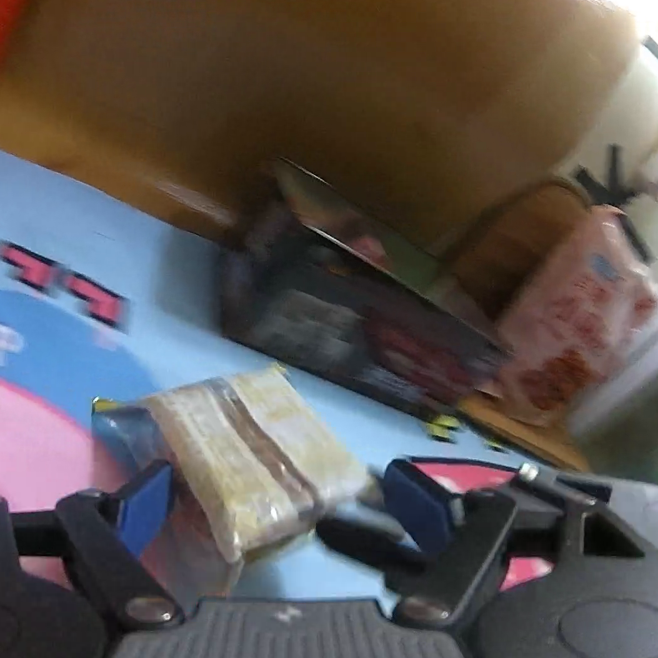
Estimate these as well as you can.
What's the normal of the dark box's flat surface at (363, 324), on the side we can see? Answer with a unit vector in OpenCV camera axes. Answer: (0.21, 0.60, -0.77)
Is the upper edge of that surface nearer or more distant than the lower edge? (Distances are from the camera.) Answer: Nearer
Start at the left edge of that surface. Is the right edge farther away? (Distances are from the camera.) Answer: Yes
